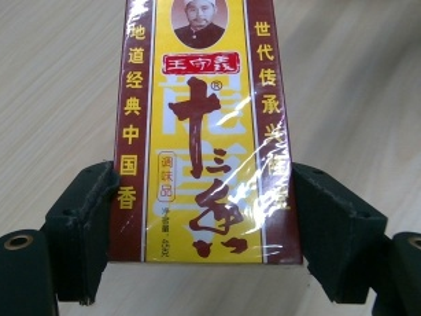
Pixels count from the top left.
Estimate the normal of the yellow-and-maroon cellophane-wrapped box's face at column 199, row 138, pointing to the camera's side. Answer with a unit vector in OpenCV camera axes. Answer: [0.06, -0.29, -0.95]
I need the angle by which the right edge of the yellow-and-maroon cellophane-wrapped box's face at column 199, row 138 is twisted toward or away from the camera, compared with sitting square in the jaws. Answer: Toward by 3°
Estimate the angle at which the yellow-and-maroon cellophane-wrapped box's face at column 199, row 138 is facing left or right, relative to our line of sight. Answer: Right by 2°
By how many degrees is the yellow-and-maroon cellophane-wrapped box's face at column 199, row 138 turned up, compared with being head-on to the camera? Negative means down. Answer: 21
